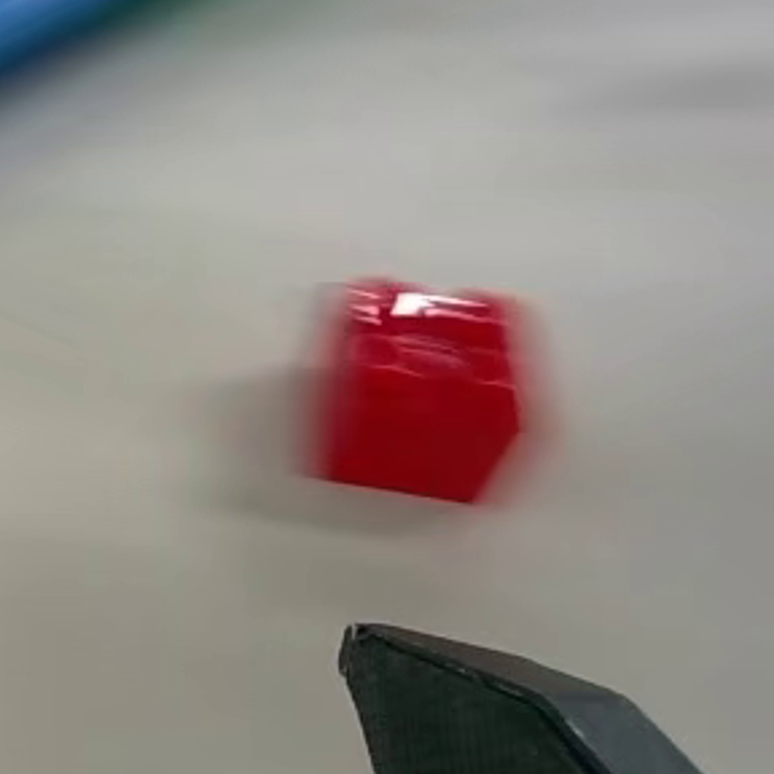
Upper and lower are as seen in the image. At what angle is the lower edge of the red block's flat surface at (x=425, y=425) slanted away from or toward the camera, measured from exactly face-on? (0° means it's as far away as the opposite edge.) away from the camera by 27 deg
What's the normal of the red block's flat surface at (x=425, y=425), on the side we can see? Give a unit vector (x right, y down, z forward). (0.02, 0.42, -0.91)
